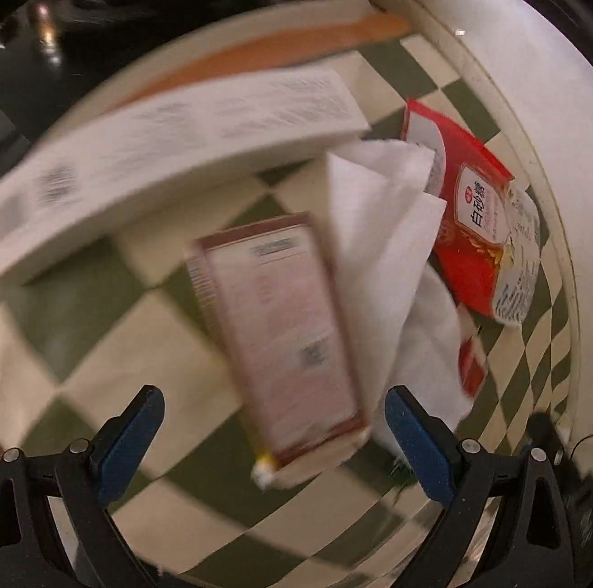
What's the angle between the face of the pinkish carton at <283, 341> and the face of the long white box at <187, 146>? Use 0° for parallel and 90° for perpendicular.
0 degrees
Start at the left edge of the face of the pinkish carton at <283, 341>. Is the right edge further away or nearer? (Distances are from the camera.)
further away
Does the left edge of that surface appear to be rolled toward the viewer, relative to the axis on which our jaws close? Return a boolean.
true
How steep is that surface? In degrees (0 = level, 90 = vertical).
2 degrees
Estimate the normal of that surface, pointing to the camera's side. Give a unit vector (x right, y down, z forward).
[0.34, 0.03, -0.94]
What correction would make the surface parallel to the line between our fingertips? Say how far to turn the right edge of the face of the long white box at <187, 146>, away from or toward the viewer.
turn it 14 degrees toward the viewer
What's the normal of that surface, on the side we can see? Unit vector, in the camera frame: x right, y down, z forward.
[0.34, 0.03, -0.94]
